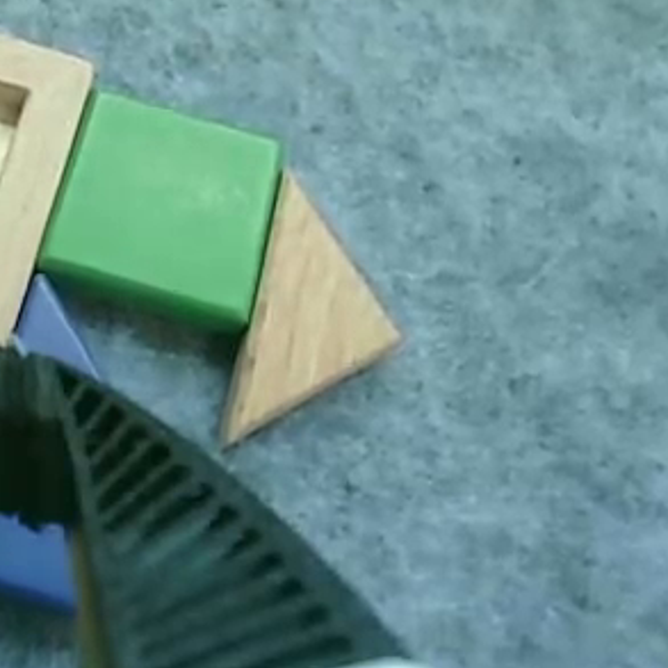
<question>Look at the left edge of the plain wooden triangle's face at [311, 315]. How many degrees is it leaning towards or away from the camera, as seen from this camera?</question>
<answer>19° towards.</answer>
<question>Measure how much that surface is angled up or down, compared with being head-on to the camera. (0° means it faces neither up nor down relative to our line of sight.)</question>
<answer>16° up.</answer>
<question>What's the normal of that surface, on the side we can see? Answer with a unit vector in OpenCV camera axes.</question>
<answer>[0.33, -0.25, -0.91]</answer>
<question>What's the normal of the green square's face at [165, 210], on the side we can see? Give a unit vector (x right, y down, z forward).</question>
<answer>[0.27, -0.32, -0.91]</answer>
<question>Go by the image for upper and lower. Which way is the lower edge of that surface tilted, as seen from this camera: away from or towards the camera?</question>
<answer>Towards.</answer>
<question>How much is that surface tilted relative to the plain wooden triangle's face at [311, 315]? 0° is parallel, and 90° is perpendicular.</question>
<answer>5°.</answer>
